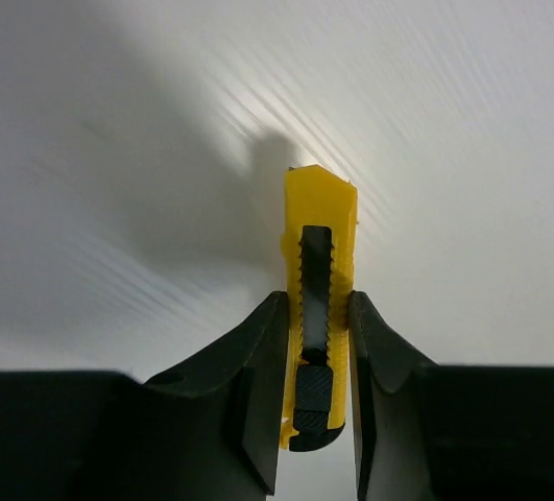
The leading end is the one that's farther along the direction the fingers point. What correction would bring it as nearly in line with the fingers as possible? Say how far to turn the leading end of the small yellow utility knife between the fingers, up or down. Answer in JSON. {"turn": "down", "degrees": 60}
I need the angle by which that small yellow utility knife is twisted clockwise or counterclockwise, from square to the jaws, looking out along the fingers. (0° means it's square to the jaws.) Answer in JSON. {"direction": "clockwise", "degrees": 4}
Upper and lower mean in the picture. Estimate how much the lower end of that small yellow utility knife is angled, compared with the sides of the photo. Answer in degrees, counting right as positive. -2
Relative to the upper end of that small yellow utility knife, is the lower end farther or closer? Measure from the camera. farther
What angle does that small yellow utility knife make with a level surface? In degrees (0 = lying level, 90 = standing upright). 6°
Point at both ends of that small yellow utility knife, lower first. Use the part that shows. (314, 451) and (324, 165)
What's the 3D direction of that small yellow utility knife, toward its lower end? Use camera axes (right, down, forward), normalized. (0.00, 0.94, 0.34)
